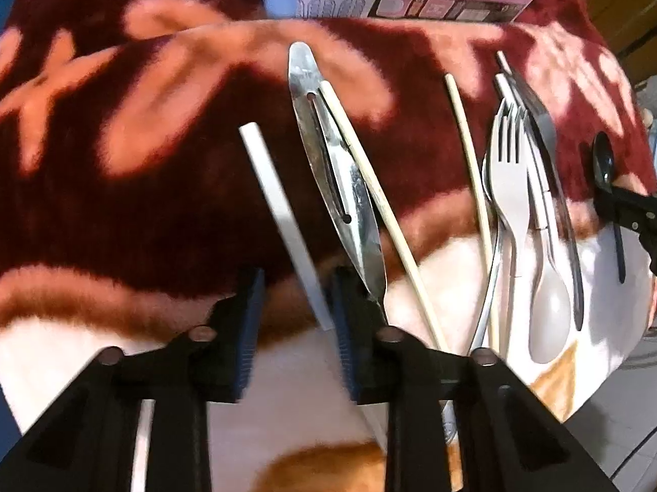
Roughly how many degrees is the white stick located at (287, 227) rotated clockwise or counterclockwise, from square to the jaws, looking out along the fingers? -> 23° counterclockwise
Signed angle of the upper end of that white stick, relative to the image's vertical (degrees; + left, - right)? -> 22
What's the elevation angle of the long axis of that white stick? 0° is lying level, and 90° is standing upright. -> 3°
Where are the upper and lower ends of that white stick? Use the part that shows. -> (247, 123) and (329, 329)
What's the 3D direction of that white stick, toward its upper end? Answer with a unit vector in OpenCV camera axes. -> [-0.37, -0.92, -0.12]
